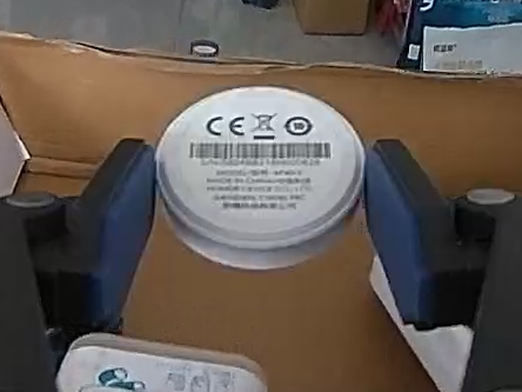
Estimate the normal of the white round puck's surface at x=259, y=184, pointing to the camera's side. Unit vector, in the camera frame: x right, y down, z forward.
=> x=0.00, y=-0.60, z=-0.80
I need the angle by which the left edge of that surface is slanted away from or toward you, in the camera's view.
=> 0°
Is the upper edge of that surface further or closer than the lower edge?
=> further
